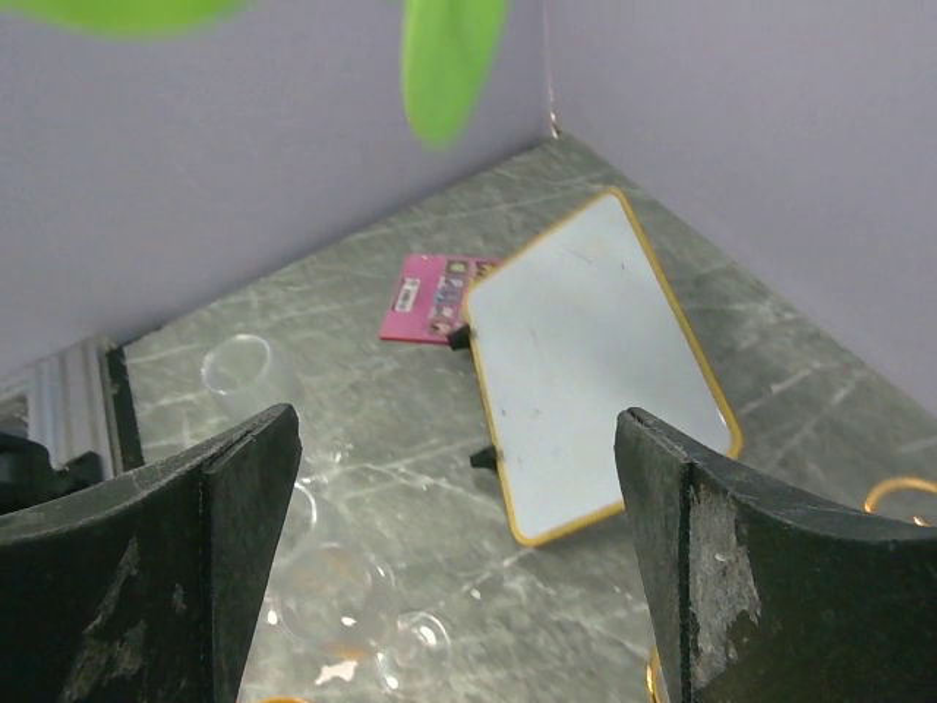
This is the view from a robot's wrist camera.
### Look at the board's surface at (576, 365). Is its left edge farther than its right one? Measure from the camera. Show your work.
Normal (right, down, forward): x=-0.65, y=-0.34, z=-0.68
Result: Yes.

